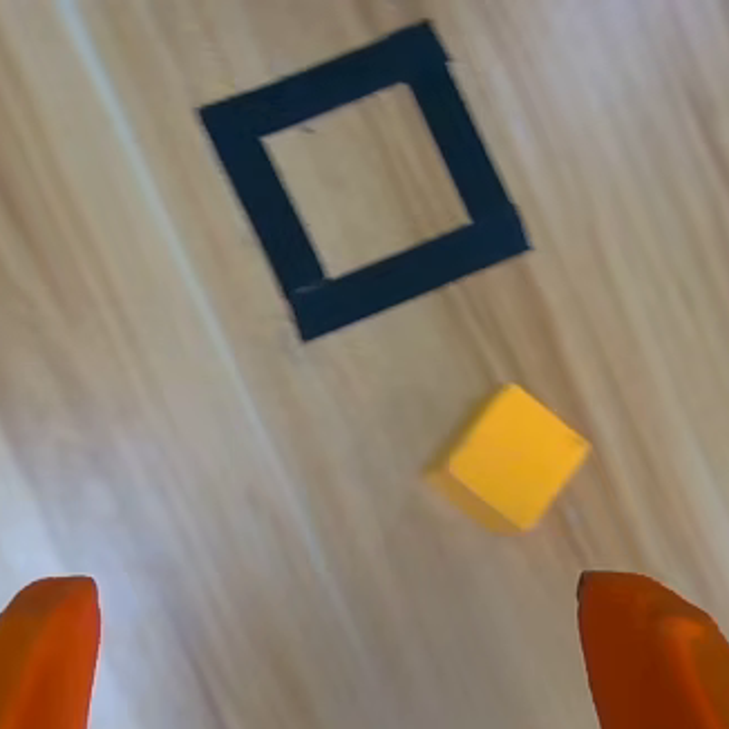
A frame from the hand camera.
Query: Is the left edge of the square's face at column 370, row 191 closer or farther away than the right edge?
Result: Closer
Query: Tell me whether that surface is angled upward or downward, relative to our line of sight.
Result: Up
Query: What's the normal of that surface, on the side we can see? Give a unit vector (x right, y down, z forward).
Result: [0.15, -0.23, -0.96]
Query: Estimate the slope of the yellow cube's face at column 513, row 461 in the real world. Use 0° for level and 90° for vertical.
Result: 2 deg
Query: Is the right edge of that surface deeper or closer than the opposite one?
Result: Deeper
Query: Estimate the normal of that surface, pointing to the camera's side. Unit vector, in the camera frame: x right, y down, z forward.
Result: [0.12, -0.23, -0.97]
